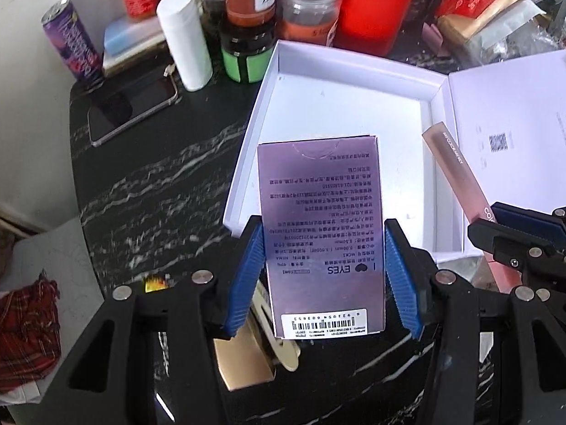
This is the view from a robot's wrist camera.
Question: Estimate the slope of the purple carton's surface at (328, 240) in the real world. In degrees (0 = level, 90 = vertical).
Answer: 21°

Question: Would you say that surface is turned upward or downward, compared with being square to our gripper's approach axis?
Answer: upward

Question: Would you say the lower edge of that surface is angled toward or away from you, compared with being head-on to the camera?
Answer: away from me

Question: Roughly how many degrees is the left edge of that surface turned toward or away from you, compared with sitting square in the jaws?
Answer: 0°

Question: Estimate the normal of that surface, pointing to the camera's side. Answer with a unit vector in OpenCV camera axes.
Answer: x=-0.13, y=0.12, z=-0.98

